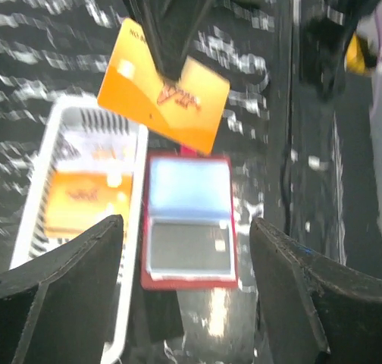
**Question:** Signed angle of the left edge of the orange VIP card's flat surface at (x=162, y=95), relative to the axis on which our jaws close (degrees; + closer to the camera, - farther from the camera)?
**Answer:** 31

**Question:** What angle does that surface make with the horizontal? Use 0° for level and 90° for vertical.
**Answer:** 36 degrees

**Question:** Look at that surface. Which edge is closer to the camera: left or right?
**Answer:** left

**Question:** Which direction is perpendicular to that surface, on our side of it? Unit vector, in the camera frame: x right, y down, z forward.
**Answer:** x=0.52, y=0.07, z=-0.85

